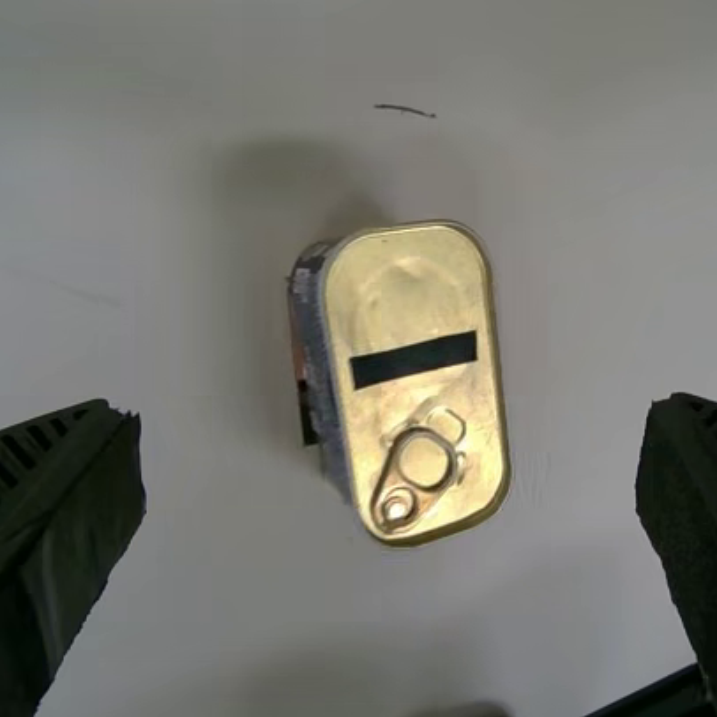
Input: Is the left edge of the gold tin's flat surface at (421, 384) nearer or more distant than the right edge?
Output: nearer
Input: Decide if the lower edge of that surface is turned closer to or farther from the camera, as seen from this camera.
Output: farther
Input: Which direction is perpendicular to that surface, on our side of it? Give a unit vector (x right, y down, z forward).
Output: [0.34, 0.12, -0.93]
